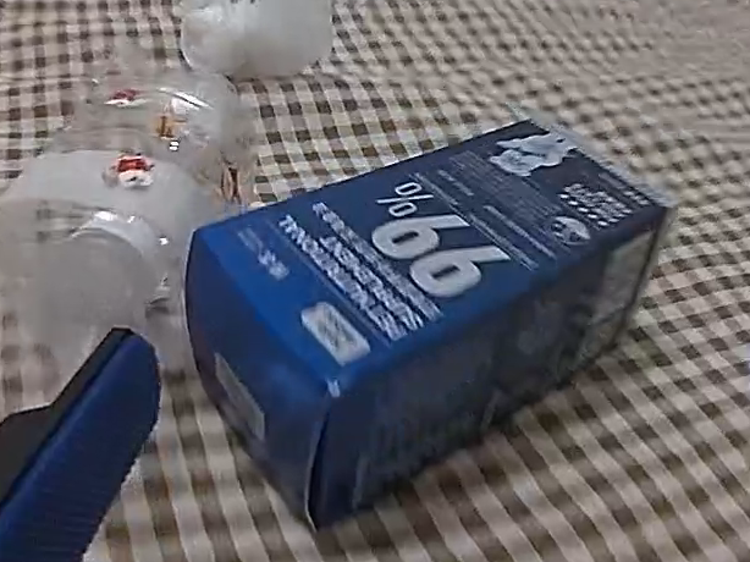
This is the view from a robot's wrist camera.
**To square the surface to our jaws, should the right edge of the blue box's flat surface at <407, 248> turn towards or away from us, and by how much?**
Turn it 9° towards us

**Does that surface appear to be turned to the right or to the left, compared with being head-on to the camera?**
Right

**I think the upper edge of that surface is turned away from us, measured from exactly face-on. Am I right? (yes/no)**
Yes

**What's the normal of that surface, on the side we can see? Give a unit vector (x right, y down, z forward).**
[0.10, -0.73, -0.68]

